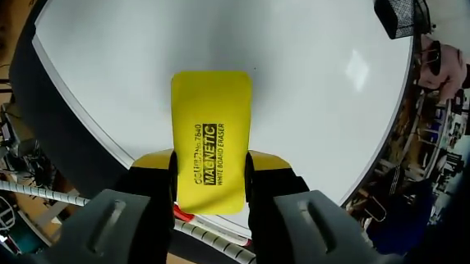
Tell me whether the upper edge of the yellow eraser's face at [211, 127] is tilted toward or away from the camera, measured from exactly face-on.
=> Toward the camera.
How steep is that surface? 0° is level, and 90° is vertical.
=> 6°.
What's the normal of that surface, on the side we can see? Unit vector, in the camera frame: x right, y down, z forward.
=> [0.09, 0.23, -0.97]
